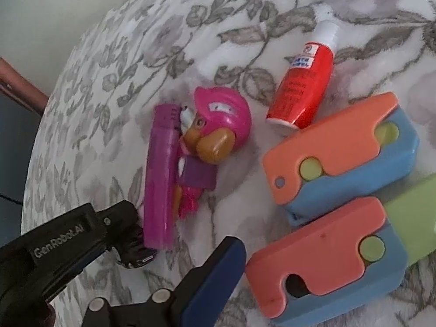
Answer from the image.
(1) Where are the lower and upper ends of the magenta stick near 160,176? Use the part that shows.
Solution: 159,250 and 171,103
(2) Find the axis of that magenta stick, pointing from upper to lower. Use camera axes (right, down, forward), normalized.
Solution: x=-0.09, y=0.99, z=-0.12
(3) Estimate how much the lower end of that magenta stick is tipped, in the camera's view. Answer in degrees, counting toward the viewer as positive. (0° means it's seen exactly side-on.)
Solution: 4
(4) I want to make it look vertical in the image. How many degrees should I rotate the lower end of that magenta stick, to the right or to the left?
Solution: Turn it right by 5 degrees
